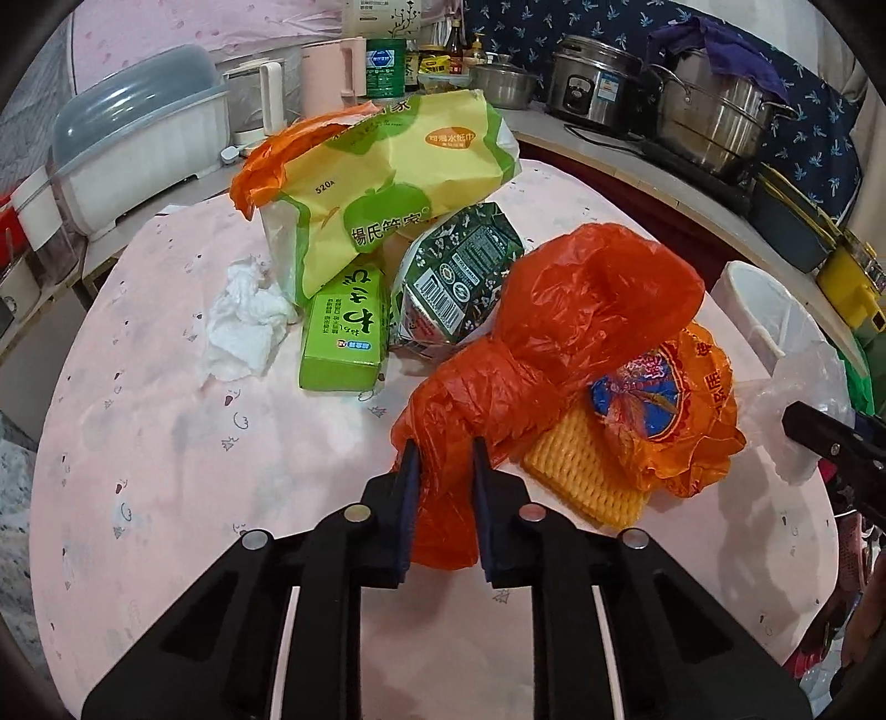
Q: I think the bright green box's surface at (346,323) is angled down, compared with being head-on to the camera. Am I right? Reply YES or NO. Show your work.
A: Normal (right, down, forward): (0.24, -0.66, -0.71)
Result: NO
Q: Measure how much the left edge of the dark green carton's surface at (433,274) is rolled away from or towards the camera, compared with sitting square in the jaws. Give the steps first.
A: Normal (right, down, forward): (0.67, -0.22, -0.71)
Line between the fingertips: (1.00, 0.01, 0.01)
Result: Towards by 41 deg.
